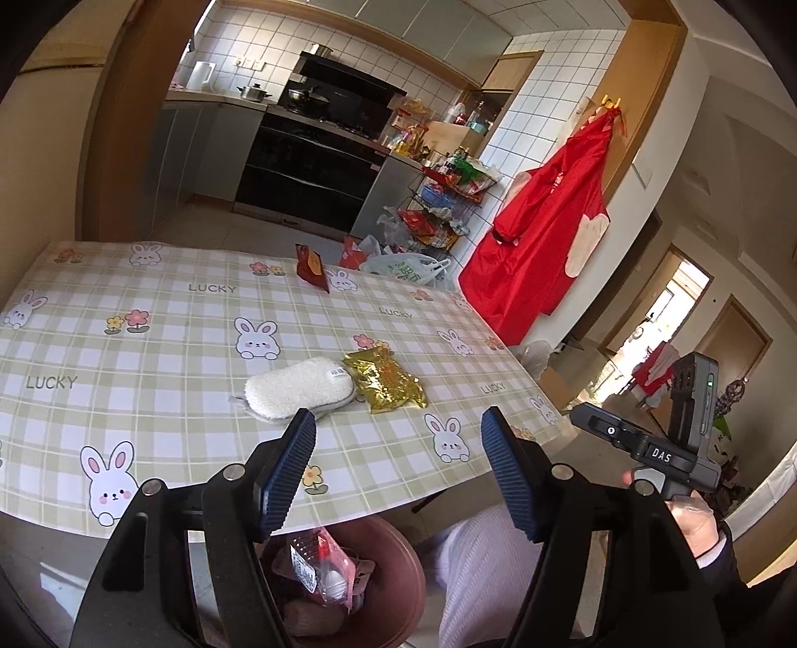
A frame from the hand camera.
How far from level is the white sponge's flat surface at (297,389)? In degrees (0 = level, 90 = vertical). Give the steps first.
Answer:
Normal (right, down, forward): x=0.36, y=-0.78, z=-0.52
Up: x=0.45, y=-0.75, z=-0.48
Result: 6°
